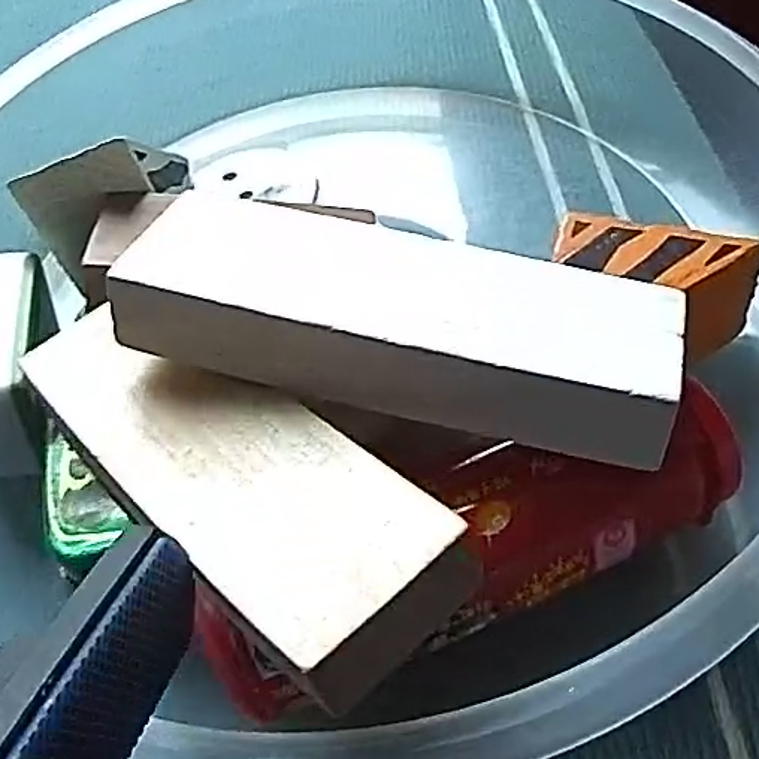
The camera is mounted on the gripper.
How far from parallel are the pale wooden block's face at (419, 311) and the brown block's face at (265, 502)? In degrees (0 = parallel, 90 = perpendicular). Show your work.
Normal (right, down, forward): x=0.00, y=-0.66, z=-0.75
Other normal: x=-0.18, y=-0.63, z=-0.75
Result: 11°
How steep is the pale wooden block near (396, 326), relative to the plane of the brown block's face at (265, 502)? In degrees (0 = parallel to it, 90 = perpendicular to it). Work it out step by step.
Ends: right (681, 392); left (113, 256)
Axis, left to right (right, down, forward): x=0.95, y=0.23, z=-0.20
Other normal: x=-0.18, y=-0.63, z=-0.75
Result: 10°
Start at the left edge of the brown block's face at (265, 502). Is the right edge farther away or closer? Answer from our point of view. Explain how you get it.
Normal (right, down, forward): x=-0.18, y=-0.63, z=-0.75
Result: closer
